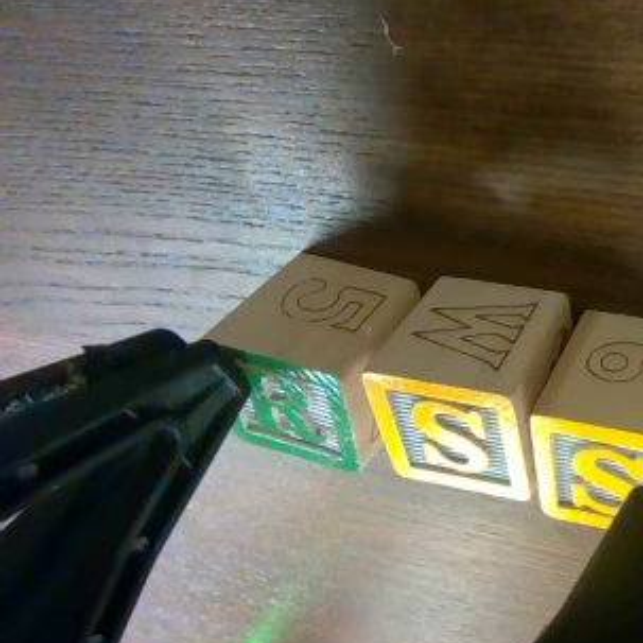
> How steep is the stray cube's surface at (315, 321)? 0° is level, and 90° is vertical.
87 degrees.
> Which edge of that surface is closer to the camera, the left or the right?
Right.
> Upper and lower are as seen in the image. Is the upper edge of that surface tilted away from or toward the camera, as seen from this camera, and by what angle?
49 degrees away.
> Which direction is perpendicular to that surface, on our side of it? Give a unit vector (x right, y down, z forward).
[-0.24, -0.73, -0.64]
